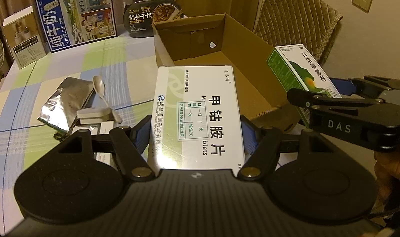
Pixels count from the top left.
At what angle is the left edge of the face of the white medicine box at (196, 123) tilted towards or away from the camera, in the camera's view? Away from the camera by 1 degree.
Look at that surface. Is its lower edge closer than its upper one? Yes.
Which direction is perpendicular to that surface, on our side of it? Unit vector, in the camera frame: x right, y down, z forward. (-0.01, -0.43, -0.90)
